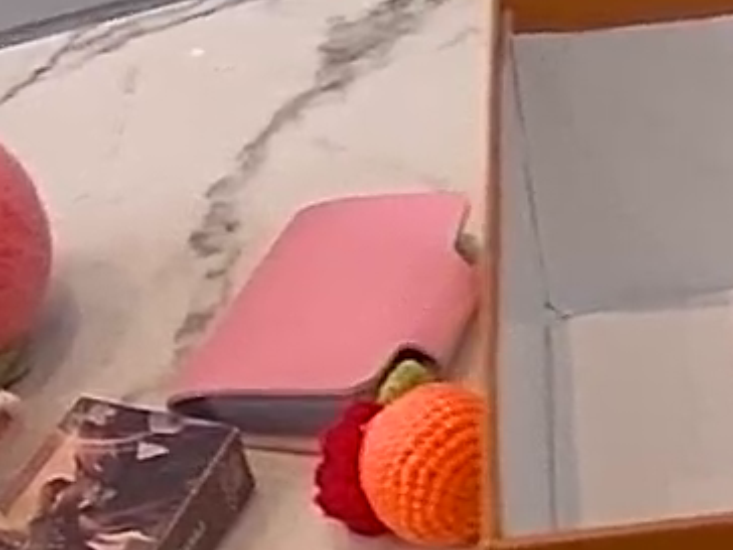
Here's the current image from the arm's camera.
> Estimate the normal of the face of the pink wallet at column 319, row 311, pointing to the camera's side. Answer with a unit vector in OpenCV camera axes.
[-0.30, -0.81, -0.51]
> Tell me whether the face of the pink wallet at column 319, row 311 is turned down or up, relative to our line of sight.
Up
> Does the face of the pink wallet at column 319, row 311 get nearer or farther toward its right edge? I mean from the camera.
Nearer
